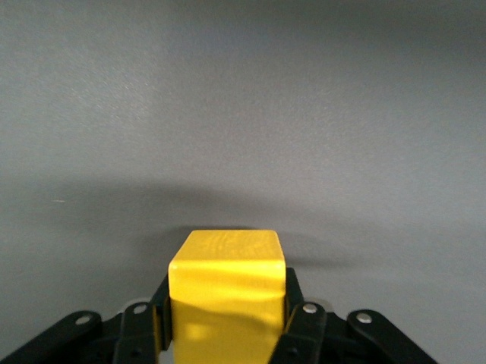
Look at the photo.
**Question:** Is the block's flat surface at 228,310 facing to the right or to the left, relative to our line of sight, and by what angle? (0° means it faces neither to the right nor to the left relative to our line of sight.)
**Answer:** To the left by 3°.

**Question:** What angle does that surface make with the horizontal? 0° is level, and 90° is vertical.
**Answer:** 3°.

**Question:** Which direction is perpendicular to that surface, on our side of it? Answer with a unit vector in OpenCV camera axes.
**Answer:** x=0.00, y=0.03, z=-1.00

